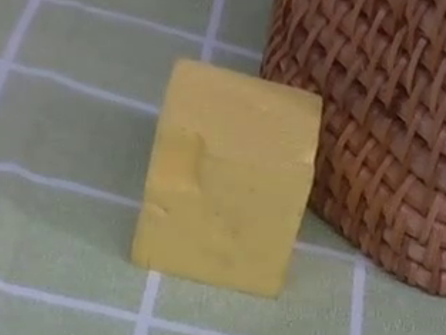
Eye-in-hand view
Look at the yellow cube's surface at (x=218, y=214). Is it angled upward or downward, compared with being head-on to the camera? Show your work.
Normal (right, down, forward): [-0.11, 0.55, -0.83]
Result: Down.

